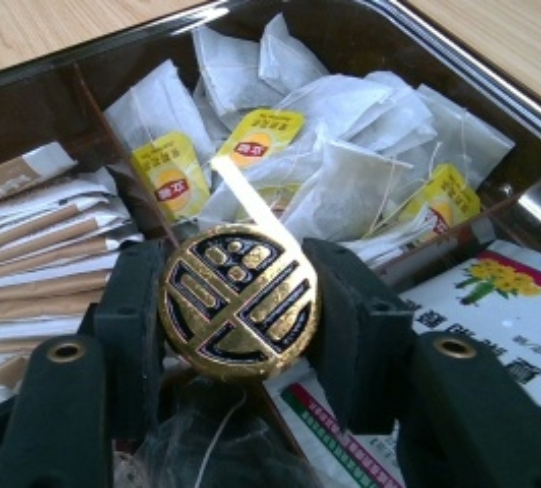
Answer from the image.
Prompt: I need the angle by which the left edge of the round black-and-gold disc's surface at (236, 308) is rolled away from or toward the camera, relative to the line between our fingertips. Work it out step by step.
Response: Normal (right, down, forward): [0.05, -0.49, -0.87]
Line between the fingertips: [0.98, 0.01, 0.18]
Result: 6 deg away from the camera

